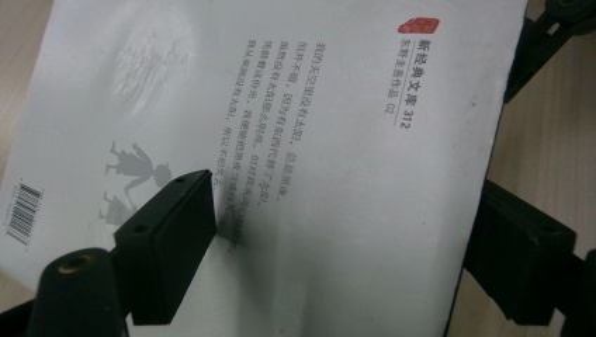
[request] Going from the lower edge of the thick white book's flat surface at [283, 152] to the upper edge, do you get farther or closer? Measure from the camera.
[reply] farther
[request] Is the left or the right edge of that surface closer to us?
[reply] the right edge
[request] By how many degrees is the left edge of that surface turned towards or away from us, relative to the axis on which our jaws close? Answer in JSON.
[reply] {"direction": "away", "degrees": 23}
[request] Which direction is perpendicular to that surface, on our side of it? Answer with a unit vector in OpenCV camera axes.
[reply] x=-0.39, y=-0.15, z=-0.91
